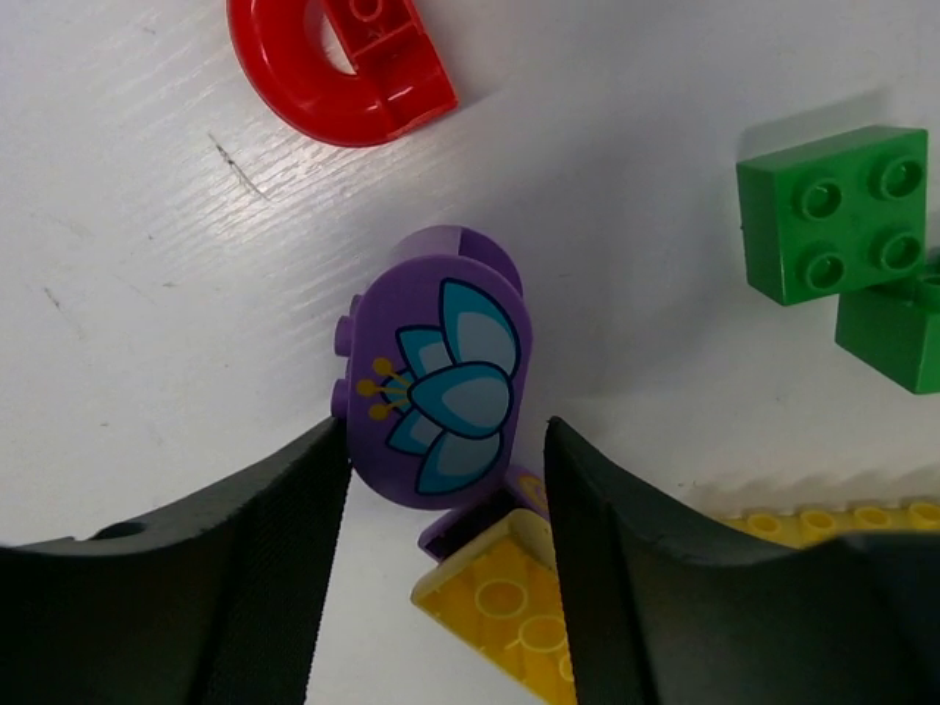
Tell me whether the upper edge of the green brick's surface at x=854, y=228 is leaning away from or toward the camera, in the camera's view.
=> toward
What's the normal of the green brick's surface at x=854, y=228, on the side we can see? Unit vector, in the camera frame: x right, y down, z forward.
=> x=-0.03, y=0.37, z=-0.93
